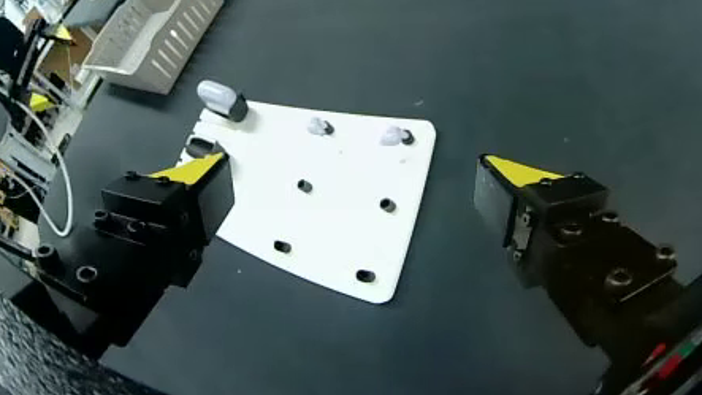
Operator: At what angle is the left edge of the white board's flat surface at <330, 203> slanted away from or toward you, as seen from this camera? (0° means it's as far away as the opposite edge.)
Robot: Away by 27°.
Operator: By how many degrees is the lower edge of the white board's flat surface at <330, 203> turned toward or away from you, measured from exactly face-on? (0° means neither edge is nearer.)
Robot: Toward by 16°.
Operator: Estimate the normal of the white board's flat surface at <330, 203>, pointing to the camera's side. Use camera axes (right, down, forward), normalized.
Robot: [-0.40, -0.26, -0.88]
